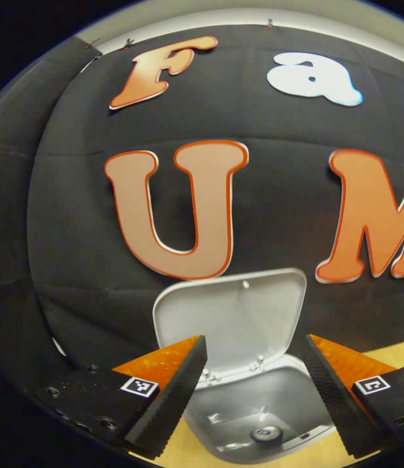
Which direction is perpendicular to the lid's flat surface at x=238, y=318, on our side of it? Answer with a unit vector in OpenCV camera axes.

(0.30, 0.22, -0.93)

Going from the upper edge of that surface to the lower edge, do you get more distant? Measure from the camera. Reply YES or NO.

YES

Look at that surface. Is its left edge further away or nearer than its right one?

Nearer

